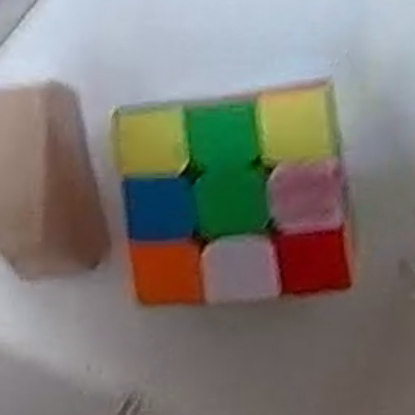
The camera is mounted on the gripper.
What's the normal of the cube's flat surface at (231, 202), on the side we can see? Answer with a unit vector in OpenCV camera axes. x=-0.15, y=0.17, z=-0.97
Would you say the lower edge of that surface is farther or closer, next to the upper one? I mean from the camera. Farther.
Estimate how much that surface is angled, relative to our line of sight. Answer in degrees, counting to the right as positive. -7
